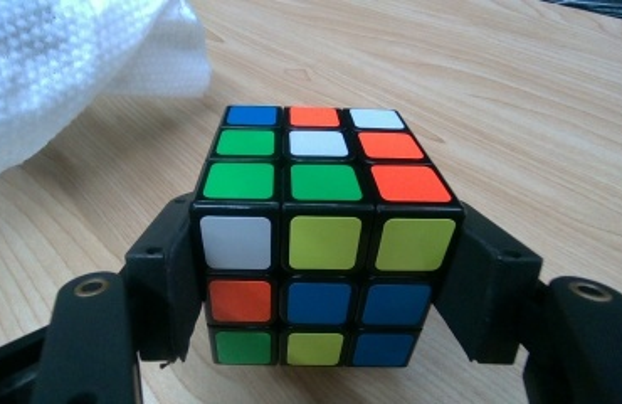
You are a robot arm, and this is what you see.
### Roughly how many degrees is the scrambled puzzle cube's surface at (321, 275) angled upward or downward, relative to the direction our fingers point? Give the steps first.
Normal (right, down, forward): x=0.07, y=0.58, z=-0.81
Fingers: x=-0.09, y=-0.31, z=0.95
Result: 17° down

